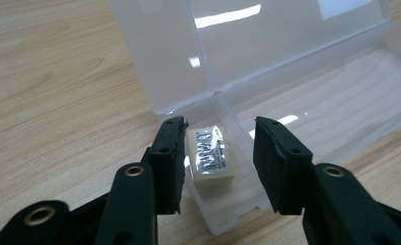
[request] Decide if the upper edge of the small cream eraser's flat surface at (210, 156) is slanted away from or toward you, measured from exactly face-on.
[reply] Away.
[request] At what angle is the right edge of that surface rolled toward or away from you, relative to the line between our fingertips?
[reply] Away by 1°.
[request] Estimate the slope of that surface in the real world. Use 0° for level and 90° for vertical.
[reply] 2°.
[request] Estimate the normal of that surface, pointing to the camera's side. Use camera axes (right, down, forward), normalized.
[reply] (0.03, -0.53, -0.84)
